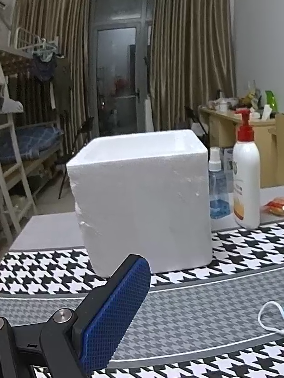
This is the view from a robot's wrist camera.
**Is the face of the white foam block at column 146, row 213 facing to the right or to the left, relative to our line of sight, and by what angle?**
to the left by 1 deg

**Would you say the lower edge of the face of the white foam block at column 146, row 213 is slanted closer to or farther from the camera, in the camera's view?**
farther from the camera

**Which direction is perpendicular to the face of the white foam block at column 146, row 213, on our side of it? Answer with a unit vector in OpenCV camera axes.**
[-0.04, 0.35, -0.94]

